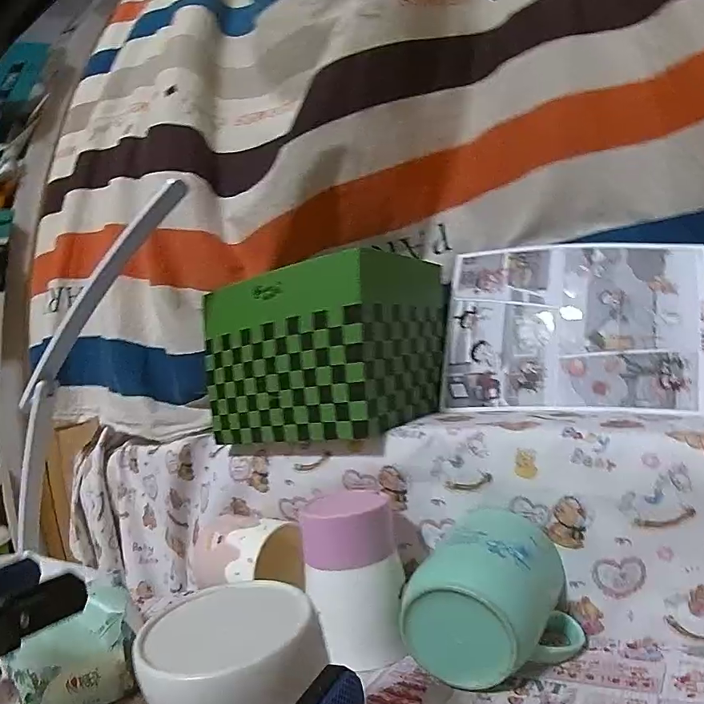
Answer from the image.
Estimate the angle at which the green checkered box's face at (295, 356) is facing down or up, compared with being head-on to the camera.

Down by 6°.

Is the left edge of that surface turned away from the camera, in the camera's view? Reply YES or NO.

YES

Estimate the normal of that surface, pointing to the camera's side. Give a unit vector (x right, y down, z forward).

[-0.57, 0.06, -0.82]

